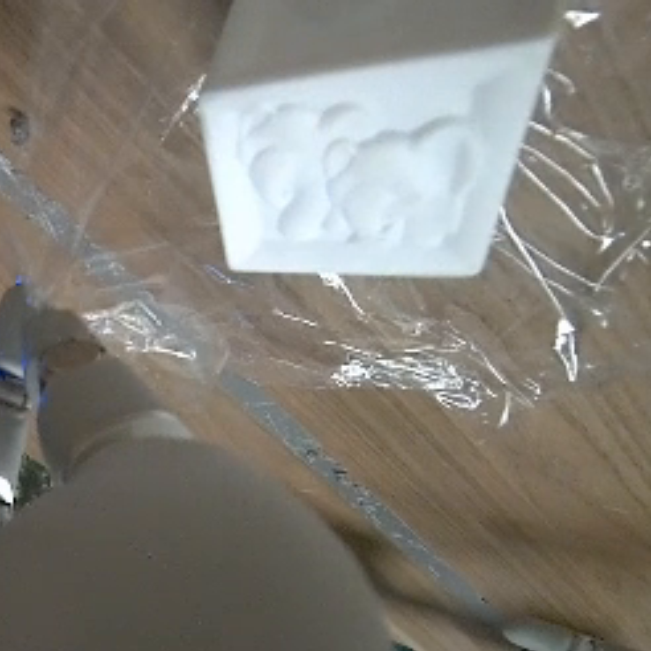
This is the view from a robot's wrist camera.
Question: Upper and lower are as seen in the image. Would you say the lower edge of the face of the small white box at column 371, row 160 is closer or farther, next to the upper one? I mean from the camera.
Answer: Farther.

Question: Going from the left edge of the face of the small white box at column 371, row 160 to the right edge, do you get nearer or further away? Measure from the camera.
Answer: Nearer.

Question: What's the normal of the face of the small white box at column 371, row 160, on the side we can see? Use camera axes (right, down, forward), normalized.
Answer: (-0.21, 0.77, -0.60)

